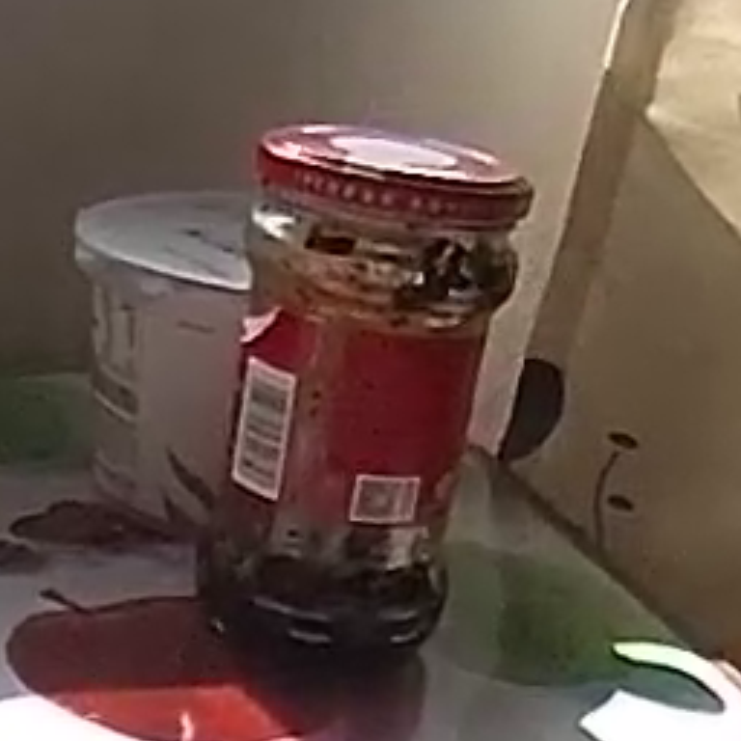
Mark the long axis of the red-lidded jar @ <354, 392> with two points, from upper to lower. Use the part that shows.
<408, 134> and <301, 654>
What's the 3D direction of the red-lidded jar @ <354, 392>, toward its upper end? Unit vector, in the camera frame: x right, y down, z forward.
[0.19, -0.94, -0.29]
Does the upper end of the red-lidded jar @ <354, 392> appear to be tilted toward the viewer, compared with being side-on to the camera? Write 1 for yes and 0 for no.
1
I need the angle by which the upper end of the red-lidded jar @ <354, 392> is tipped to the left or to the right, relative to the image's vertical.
12° right.
